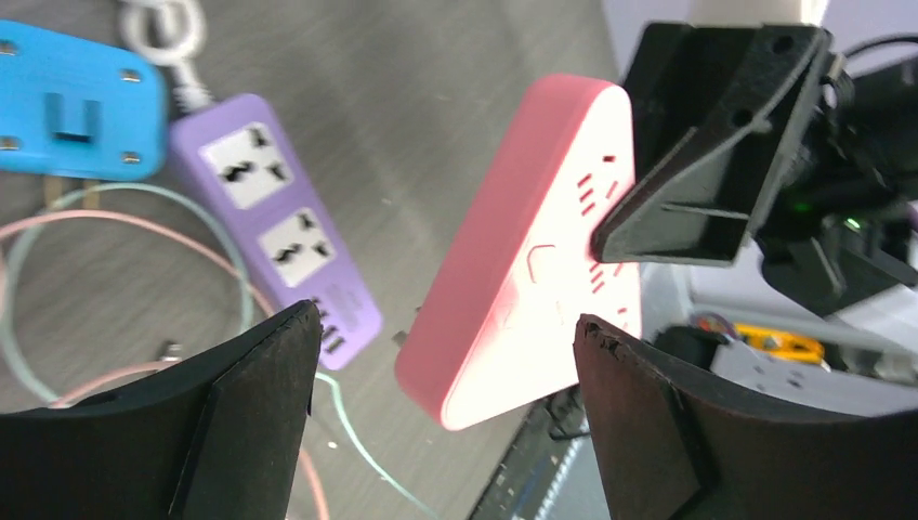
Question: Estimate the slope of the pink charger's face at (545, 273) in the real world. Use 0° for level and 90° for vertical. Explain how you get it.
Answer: Normal (right, down, forward): x=0.61, y=0.35, z=-0.71
Up: x=0.72, y=0.11, z=-0.68
Result: 16°

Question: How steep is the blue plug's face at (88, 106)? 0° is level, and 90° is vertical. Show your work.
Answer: Normal (right, down, forward): x=0.72, y=0.10, z=-0.69
Up: x=0.72, y=0.11, z=-0.68
Result: 1°

